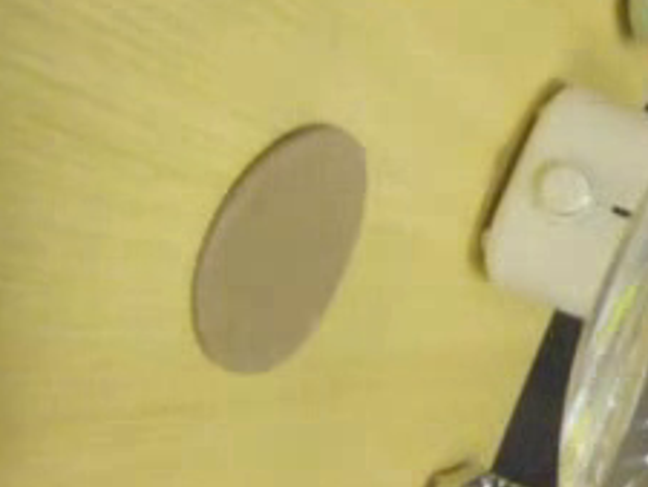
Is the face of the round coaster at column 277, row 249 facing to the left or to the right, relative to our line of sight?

Right

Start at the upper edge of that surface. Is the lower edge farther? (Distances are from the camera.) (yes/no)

Yes

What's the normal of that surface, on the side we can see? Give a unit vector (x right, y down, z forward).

(0.76, 0.35, -0.54)

